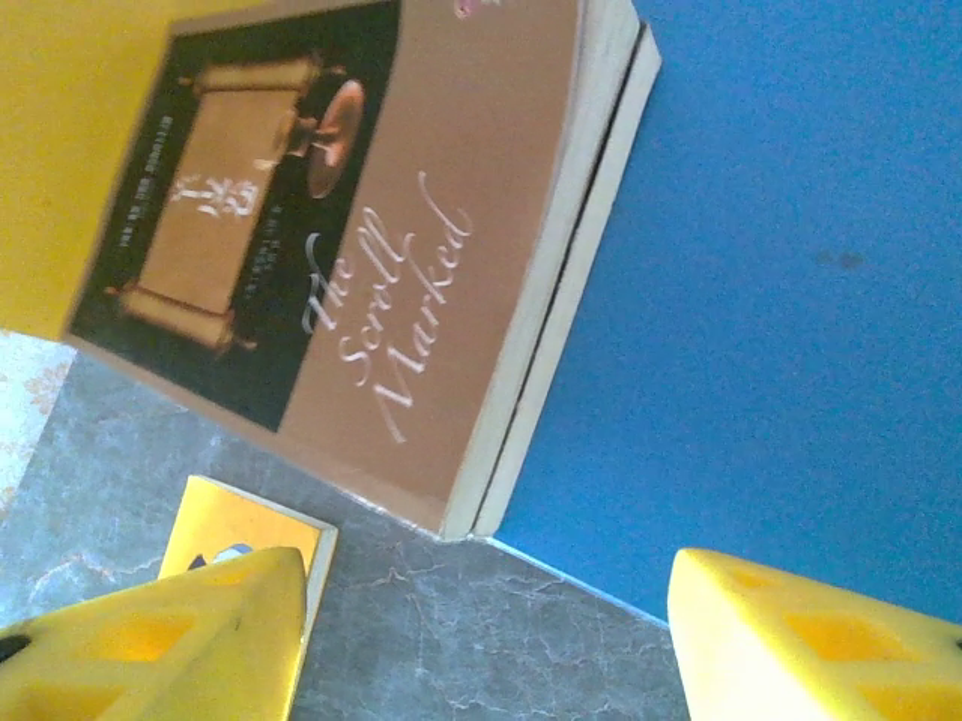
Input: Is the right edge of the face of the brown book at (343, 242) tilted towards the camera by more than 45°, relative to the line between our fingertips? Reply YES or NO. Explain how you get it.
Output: Normal (right, down, forward): x=-0.51, y=-0.16, z=-0.84
Line between the fingertips: x=1.00, y=0.00, z=-0.01
Result: NO
